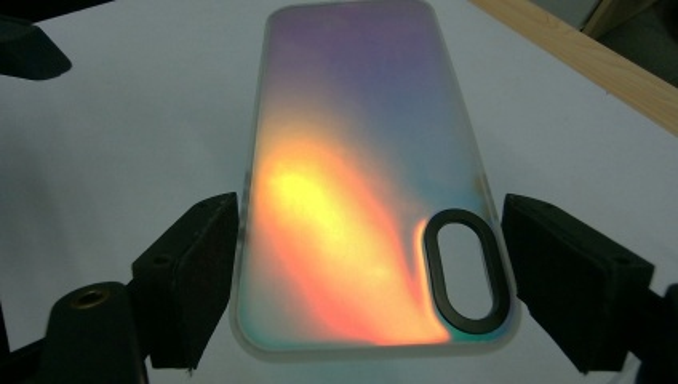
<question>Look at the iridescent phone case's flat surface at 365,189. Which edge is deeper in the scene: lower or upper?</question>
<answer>upper</answer>
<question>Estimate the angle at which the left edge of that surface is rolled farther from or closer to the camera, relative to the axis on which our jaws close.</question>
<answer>3° farther</answer>
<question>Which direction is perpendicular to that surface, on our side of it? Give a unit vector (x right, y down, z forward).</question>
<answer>[-0.04, -0.48, -0.87]</answer>
